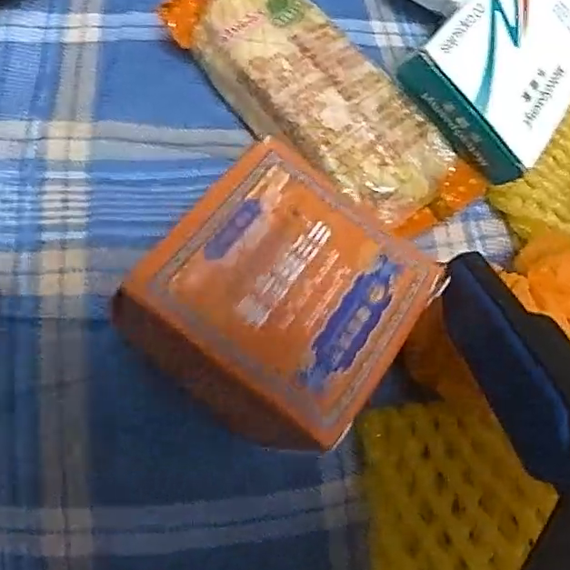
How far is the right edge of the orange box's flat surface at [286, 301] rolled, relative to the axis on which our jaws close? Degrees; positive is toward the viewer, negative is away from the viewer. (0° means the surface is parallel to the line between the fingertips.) -10
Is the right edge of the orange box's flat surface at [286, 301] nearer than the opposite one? no
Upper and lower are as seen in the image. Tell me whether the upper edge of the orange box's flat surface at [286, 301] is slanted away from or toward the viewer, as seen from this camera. away from the viewer
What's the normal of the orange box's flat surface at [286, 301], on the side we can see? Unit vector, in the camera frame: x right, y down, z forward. (0.28, -0.25, -0.93)
